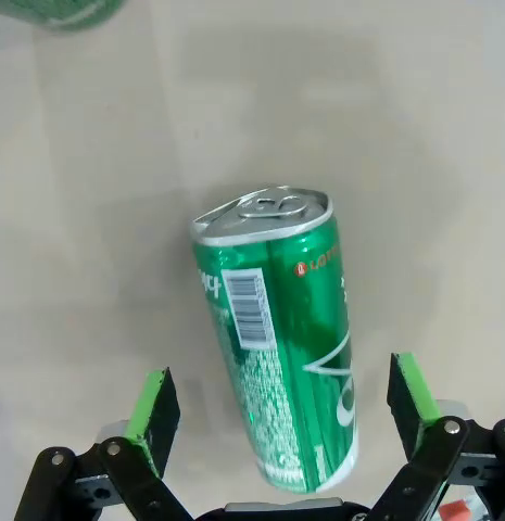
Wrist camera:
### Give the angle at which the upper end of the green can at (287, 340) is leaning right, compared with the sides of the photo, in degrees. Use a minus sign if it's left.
-9

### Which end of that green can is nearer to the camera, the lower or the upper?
upper

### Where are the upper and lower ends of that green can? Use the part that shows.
(261, 189) and (311, 492)

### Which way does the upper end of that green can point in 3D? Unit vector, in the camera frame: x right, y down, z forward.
(-0.17, -0.92, -0.36)

